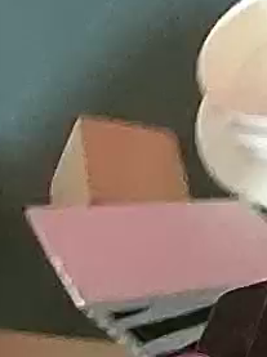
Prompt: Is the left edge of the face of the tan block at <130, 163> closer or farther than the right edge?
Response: Closer

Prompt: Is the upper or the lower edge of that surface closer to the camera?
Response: Lower

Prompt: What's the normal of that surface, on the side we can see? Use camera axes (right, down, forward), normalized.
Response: (0.44, -0.73, -0.52)

